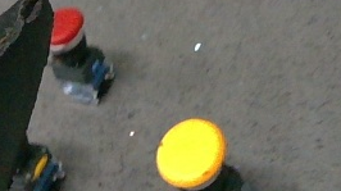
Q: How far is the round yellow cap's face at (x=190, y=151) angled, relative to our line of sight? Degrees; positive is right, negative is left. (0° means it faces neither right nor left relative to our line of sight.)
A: -15
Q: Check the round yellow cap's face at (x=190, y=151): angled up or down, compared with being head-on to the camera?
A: up
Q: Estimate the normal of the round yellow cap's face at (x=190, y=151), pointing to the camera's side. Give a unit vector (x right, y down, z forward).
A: (-0.25, -0.59, -0.77)
